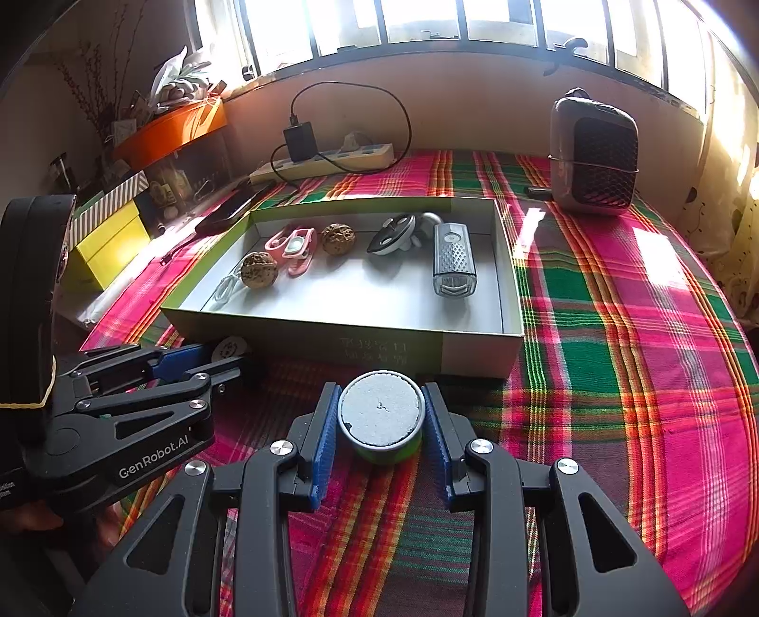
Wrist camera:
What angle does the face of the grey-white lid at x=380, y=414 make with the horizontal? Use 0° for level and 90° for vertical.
6°

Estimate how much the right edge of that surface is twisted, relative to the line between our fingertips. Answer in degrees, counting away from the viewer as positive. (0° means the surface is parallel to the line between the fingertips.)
-7

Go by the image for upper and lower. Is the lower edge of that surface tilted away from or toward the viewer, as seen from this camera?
Toward

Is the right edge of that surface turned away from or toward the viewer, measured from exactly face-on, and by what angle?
7° toward

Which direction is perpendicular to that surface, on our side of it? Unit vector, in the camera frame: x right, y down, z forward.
(-0.12, -0.64, -0.76)

